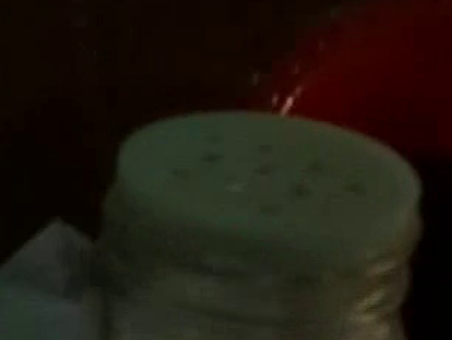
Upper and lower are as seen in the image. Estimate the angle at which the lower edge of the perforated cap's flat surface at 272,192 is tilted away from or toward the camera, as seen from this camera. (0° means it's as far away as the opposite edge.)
Toward by 63°
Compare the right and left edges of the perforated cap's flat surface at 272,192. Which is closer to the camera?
Left
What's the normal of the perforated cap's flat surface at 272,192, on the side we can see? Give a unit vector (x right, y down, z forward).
[0.13, -0.89, -0.43]
